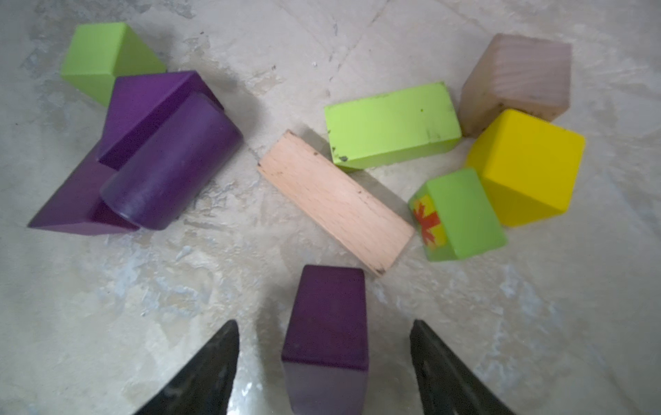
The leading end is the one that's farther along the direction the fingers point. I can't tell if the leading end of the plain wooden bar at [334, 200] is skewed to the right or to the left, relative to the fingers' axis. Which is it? left
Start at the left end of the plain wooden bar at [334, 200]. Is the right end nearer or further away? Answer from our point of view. nearer
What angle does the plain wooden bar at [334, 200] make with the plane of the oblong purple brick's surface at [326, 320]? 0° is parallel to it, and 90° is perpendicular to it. 26 degrees
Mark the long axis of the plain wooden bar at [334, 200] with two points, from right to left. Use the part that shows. [398, 255] and [270, 146]
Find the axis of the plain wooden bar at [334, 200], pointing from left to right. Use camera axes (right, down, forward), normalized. x=0.76, y=0.61, z=-0.20
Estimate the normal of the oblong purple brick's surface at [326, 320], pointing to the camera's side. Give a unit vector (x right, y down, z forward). x=-0.02, y=-0.85, z=-0.52
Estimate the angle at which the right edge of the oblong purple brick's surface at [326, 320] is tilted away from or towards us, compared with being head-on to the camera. towards by 2 degrees
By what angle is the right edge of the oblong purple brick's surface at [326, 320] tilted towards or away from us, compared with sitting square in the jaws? towards by 2 degrees
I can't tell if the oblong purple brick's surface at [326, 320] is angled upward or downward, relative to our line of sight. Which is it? up
